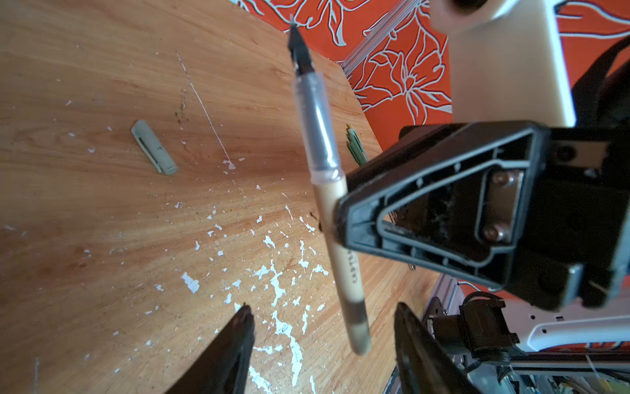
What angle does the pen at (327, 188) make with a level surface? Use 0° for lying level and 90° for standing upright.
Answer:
24°
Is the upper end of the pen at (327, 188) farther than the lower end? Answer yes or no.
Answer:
no
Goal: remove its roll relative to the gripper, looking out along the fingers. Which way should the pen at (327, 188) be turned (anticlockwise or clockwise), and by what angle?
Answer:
turn it clockwise by 12°
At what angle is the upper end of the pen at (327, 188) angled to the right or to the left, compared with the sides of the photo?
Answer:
to the left by 11°
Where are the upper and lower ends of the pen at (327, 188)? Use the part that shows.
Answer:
(296, 22) and (359, 355)
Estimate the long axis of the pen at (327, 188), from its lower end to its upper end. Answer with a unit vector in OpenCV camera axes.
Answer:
x=-0.21, y=-0.95, z=-0.25
